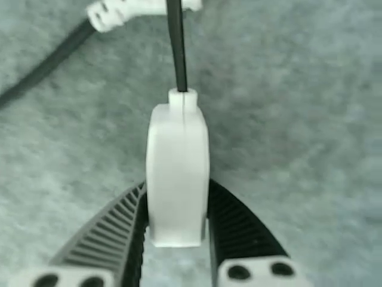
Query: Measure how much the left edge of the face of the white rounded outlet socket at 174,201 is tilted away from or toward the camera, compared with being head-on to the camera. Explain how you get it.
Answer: Normal (right, down, forward): [-0.02, 0.38, -0.92]
Result: 5 degrees away from the camera
